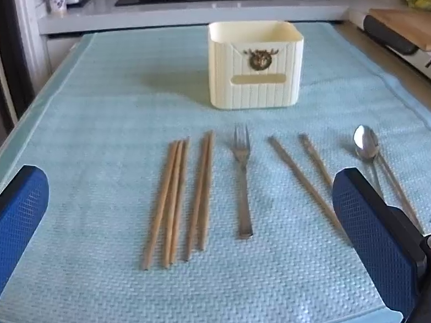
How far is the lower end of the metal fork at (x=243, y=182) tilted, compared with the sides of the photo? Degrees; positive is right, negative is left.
2
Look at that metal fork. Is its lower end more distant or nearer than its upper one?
Nearer.
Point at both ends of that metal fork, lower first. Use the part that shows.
(x=244, y=239) and (x=240, y=125)
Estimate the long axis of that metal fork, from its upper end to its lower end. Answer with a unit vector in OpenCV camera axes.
[-0.03, 0.64, -0.77]
